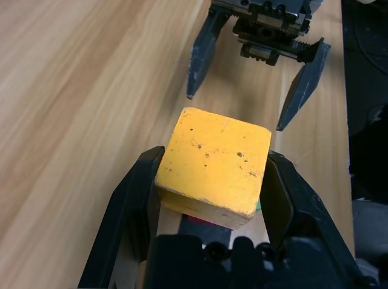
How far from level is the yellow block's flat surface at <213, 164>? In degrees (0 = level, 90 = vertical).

6 degrees

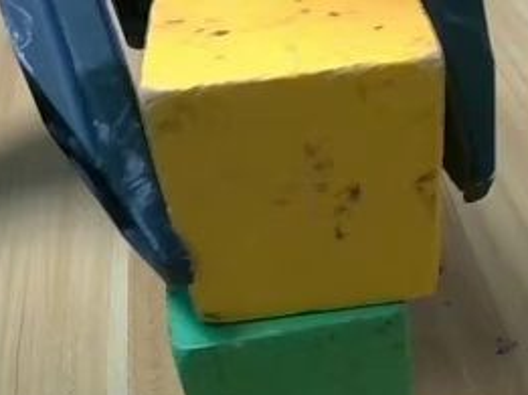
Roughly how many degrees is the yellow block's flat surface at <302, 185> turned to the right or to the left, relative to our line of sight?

To the right by 5 degrees

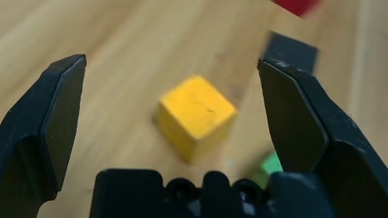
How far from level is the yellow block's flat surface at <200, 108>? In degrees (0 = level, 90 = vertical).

1 degree

